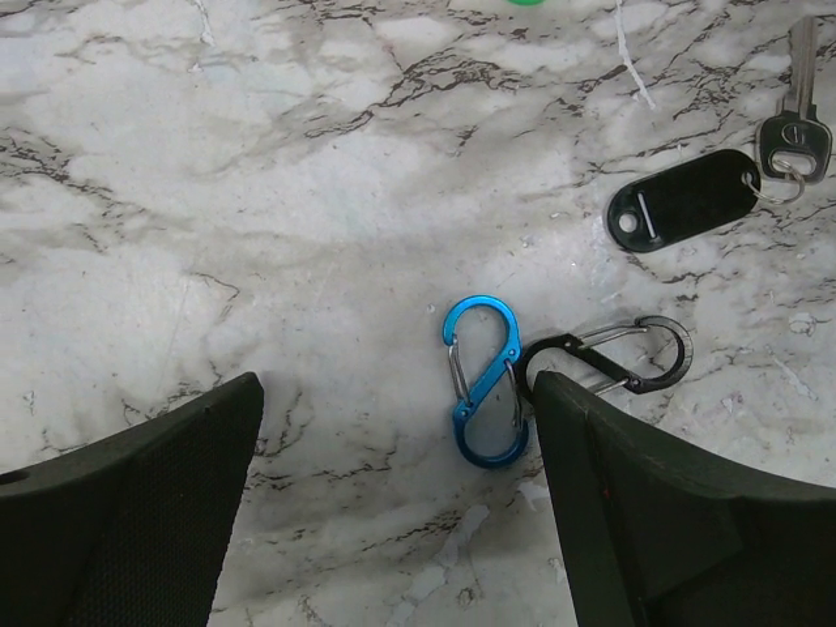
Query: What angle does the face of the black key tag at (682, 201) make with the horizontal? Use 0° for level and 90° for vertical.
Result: 4 degrees.
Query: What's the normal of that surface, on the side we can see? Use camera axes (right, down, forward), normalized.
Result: x=0.01, y=0.05, z=-1.00
